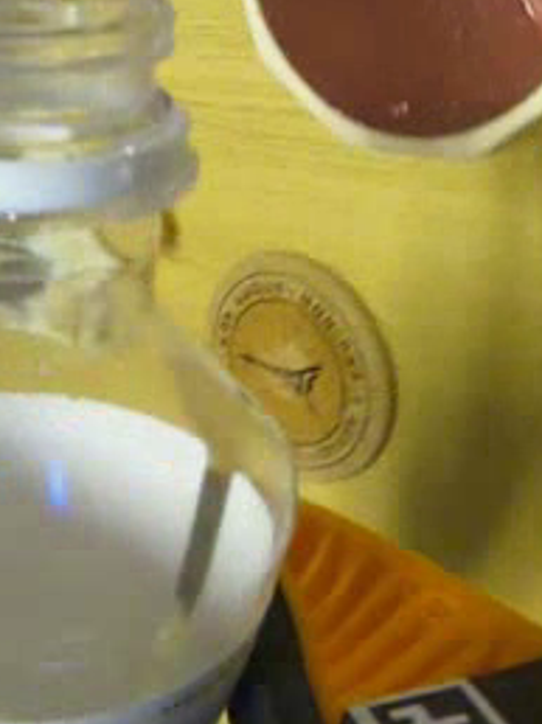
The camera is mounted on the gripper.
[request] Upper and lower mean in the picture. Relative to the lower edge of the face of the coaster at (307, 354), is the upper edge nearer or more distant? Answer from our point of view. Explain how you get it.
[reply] Normal (right, down, forward): x=-0.74, y=0.26, z=-0.63
Result: nearer
